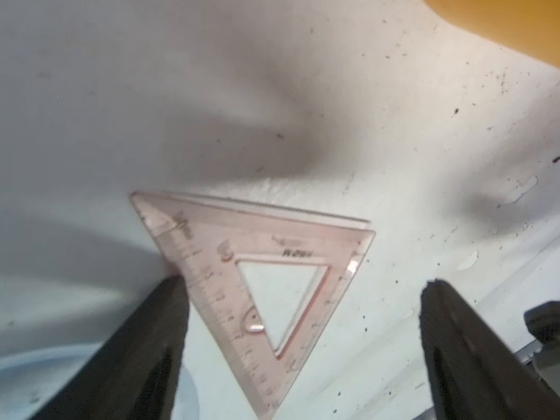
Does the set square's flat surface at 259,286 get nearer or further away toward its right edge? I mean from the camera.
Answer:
further away
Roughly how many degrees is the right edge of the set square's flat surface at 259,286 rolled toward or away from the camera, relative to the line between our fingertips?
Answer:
31° away
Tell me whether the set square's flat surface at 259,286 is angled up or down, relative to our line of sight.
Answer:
down
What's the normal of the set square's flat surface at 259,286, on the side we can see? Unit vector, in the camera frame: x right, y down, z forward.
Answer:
(0.46, 0.58, -0.68)
